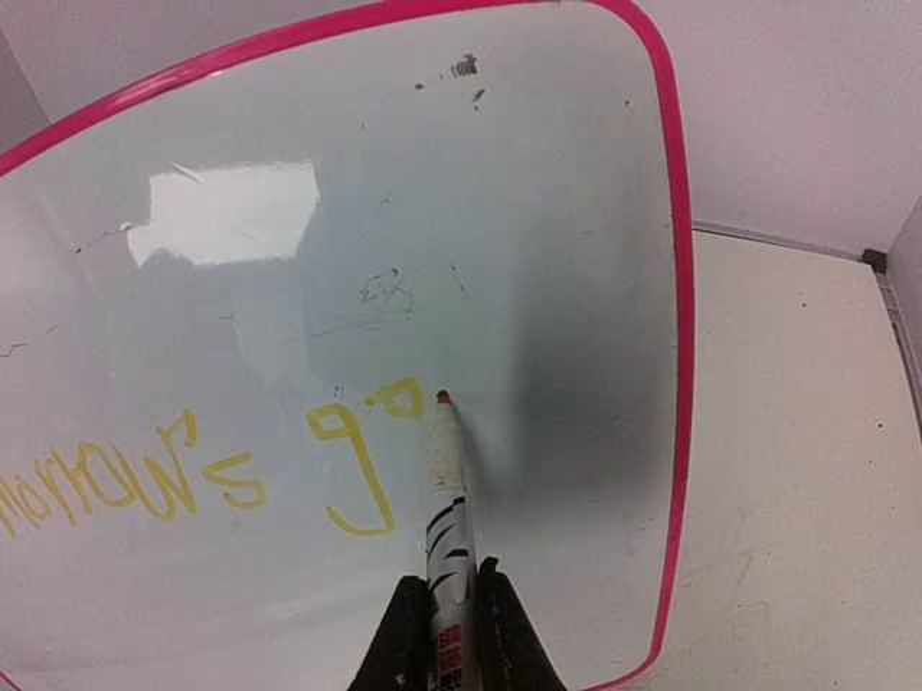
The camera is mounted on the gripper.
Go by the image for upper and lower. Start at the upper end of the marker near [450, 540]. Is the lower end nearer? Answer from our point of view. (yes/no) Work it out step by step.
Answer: Ends: lower [453, 690]; upper [446, 390]
Axis, upper to lower (right, down, forward): [0.04, 0.42, -0.91]
Result: yes
